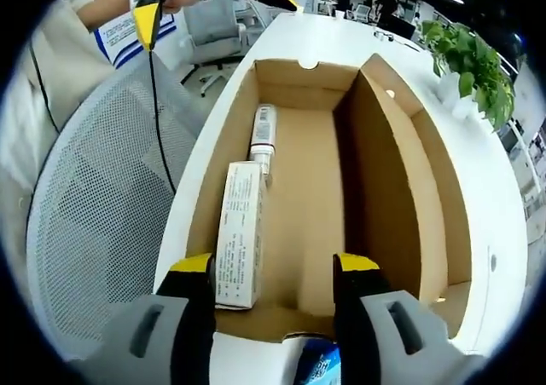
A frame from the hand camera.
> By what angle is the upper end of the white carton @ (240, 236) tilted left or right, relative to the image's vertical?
3 degrees right.
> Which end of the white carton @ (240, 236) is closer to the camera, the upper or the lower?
The lower end.
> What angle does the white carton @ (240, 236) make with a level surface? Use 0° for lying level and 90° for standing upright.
1 degree.
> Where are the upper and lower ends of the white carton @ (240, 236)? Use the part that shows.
(246, 161) and (237, 309)
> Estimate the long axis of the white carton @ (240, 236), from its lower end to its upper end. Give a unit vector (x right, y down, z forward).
[0.01, -0.91, 0.41]
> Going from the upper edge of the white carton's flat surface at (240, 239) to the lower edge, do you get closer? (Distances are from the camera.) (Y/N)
Y
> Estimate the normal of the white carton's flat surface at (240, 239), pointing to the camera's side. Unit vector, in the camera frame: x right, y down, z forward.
[0.00, -0.42, -0.91]
